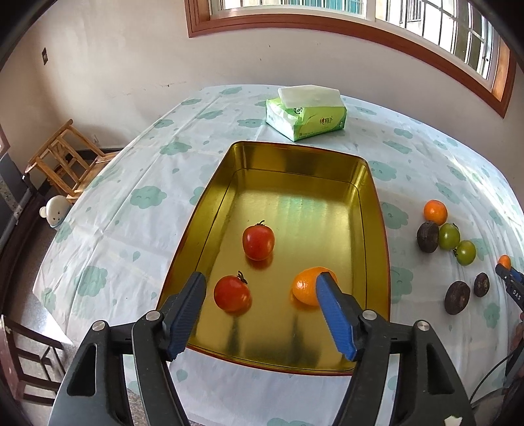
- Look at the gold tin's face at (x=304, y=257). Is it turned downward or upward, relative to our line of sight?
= up
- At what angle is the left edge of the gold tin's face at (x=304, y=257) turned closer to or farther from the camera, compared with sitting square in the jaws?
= farther by 2 degrees
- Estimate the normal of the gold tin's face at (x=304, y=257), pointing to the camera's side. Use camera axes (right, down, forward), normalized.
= (-0.02, -0.62, -0.79)
